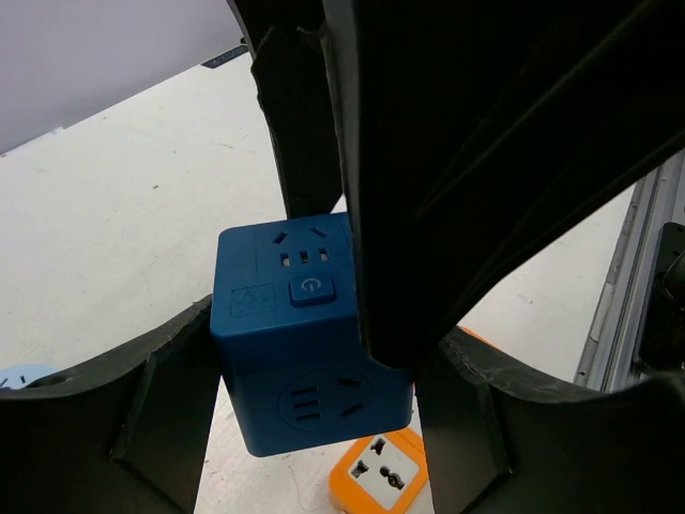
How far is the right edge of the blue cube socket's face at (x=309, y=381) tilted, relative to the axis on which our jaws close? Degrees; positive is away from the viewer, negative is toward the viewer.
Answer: 10
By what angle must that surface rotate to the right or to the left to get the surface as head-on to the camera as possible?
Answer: turn it left by 10°
